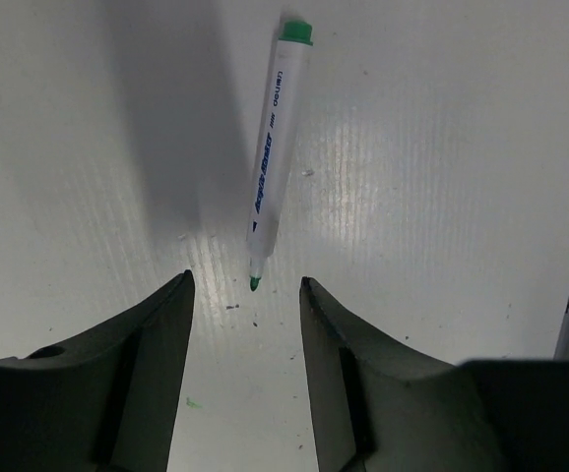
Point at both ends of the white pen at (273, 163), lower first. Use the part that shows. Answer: (252, 290) and (297, 20)
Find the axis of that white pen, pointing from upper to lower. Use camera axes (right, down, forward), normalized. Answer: (-0.17, 0.89, 0.43)
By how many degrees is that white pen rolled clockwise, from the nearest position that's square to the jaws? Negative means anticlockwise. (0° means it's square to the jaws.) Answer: 9
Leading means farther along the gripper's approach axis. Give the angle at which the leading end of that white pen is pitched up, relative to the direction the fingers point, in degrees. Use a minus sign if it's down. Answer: 66
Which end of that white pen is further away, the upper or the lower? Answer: lower
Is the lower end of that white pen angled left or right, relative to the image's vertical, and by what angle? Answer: 9° left
